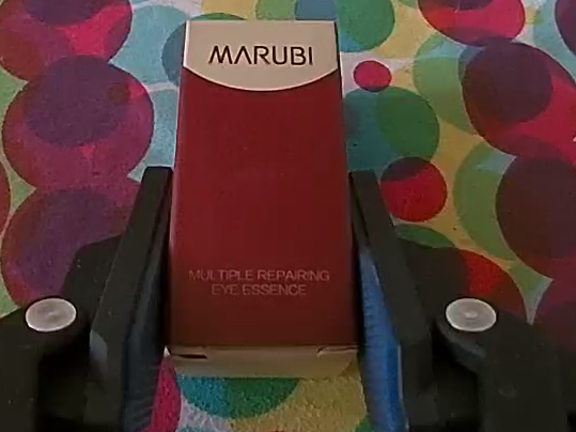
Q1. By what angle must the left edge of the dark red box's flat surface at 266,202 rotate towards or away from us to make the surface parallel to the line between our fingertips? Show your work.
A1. Normal (right, down, forward): [0.01, -0.37, -0.93]
Line between the fingertips: [1.00, 0.00, 0.05]
Result: Turn it towards us by 2°

